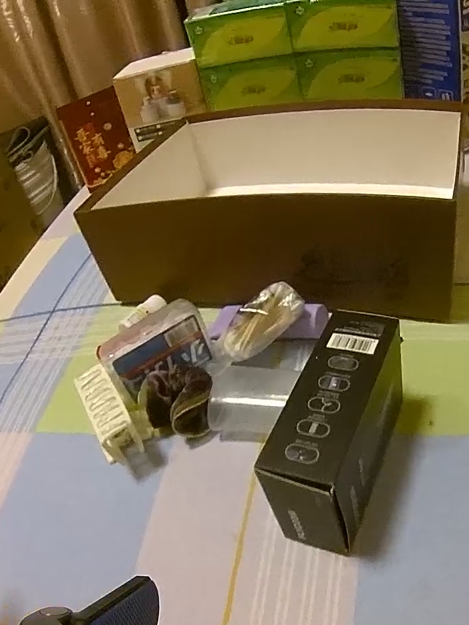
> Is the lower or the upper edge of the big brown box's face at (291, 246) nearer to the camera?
upper
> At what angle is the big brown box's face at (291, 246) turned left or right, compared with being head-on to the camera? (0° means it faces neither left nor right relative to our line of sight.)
21° left
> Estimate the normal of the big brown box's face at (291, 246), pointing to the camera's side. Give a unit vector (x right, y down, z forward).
x=-0.35, y=0.67, z=-0.65
